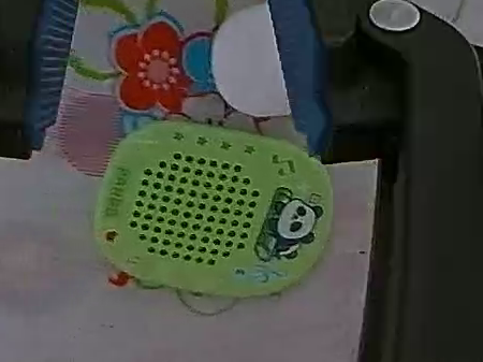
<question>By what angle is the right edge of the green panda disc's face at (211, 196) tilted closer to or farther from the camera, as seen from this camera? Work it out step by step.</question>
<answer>Normal (right, down, forward): [0.06, 0.17, -0.98]
Result: Farther by 1 degree.</answer>
